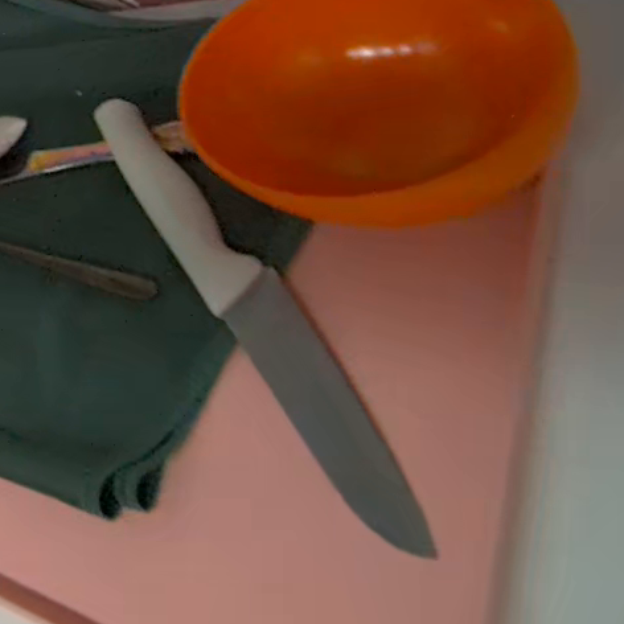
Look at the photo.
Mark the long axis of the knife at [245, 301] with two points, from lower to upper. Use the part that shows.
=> [432, 556] and [100, 104]
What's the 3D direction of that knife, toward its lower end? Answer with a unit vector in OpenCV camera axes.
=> x=0.45, y=0.76, z=-0.46
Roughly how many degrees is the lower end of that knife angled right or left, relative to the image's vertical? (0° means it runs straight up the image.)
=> 36° right.
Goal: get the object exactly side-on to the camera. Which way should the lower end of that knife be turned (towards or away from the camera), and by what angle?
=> Turn it 30° away from the camera.
